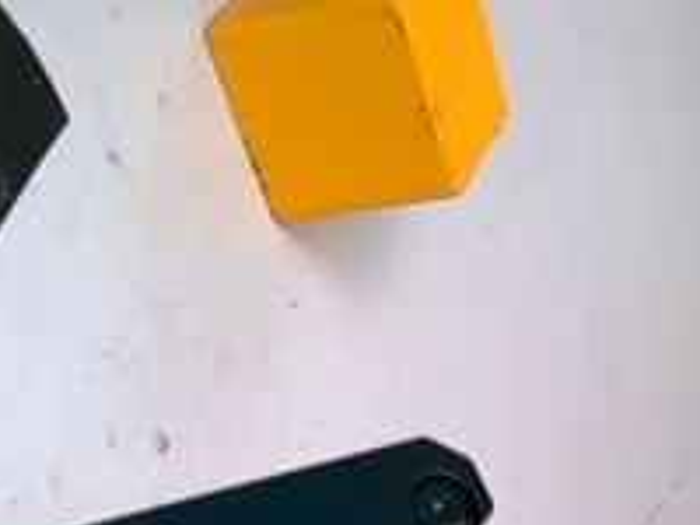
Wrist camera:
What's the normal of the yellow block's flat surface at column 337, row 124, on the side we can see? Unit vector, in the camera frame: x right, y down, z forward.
[-0.30, 0.53, -0.79]

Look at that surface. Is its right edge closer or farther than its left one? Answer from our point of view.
Closer.

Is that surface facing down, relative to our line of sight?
Yes.

